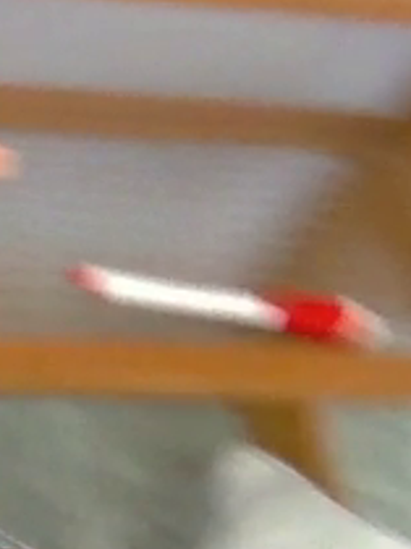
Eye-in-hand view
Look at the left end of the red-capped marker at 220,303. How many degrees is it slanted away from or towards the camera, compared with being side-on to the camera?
Towards the camera by 26°

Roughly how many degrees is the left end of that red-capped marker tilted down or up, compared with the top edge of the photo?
Up by 8°

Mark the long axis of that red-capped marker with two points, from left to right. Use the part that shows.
67,282 and 390,327

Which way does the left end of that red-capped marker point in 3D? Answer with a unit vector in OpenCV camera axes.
[-0.89, -0.15, -0.43]

